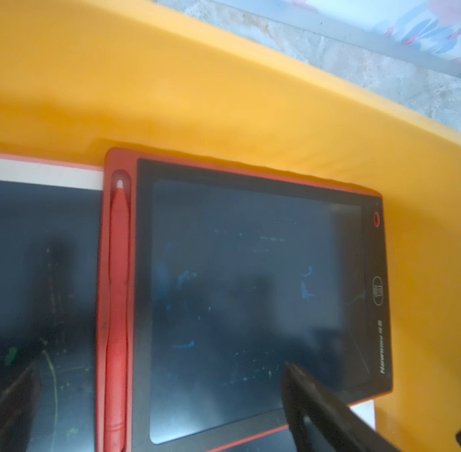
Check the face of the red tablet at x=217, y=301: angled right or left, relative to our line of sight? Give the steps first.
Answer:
Normal (right, down, forward): (0.61, -0.10, -0.79)
Result: right
